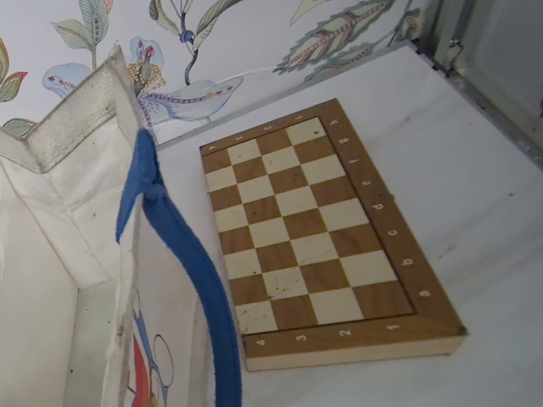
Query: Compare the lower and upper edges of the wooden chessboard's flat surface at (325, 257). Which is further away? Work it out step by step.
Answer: Normal (right, down, forward): [-0.05, -0.64, -0.77]
Result: upper
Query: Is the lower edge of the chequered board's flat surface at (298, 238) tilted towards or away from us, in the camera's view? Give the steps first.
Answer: Normal (right, down, forward): [-0.06, -0.64, -0.76]
Result: towards
